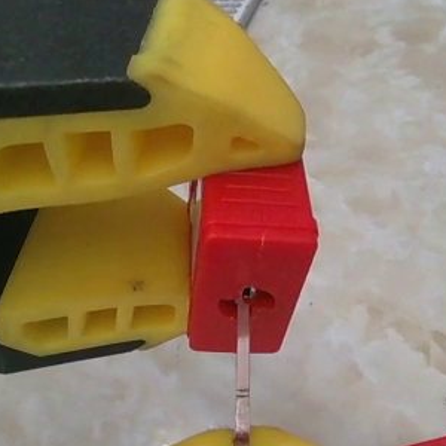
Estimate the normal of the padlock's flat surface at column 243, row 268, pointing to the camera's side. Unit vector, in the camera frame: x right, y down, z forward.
(0.02, 0.72, -0.69)
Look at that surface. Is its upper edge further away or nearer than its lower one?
nearer
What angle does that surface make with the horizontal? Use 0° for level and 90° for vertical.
86°
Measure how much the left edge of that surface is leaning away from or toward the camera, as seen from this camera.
4° toward
